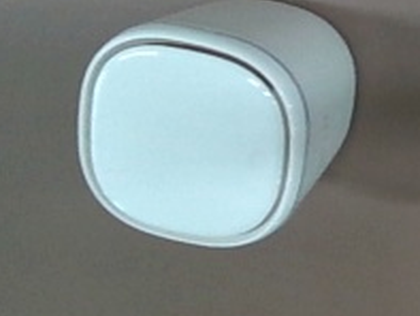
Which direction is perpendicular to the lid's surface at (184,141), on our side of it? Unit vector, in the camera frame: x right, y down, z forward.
(-0.44, 0.35, -0.83)
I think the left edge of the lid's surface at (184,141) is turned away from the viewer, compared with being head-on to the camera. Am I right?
Yes
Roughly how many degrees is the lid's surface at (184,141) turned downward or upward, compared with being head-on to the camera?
22° downward
